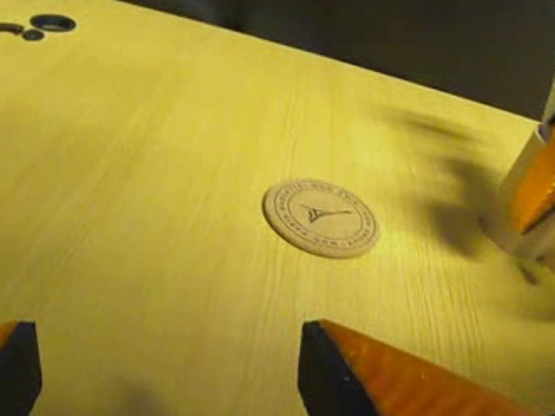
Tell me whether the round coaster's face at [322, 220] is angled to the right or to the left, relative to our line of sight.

Right

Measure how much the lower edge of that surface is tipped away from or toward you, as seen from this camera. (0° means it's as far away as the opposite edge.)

Toward by 49 deg

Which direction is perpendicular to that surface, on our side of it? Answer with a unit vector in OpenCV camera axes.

(0.30, -0.72, -0.63)

